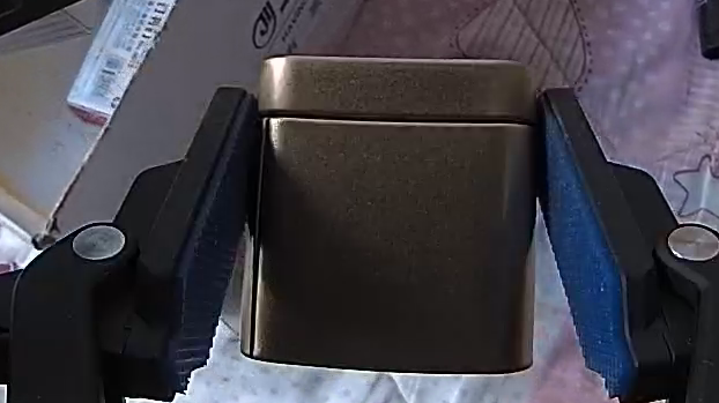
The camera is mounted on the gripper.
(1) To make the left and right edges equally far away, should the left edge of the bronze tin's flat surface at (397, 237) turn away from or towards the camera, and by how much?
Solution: Turn it towards the camera by 3 degrees
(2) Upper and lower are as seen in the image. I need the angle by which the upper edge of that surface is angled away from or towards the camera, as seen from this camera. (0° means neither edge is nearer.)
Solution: Towards by 3 degrees
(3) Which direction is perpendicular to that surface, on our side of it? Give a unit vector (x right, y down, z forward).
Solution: [-0.10, 0.01, -1.00]
